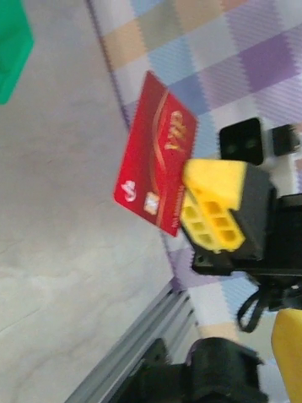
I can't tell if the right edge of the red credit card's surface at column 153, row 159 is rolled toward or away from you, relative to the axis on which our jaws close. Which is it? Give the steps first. Normal (right, down, forward): x=0.76, y=-0.09, z=-0.64
Line between the fingertips: x=1.00, y=-0.01, z=0.08
Result: away from me
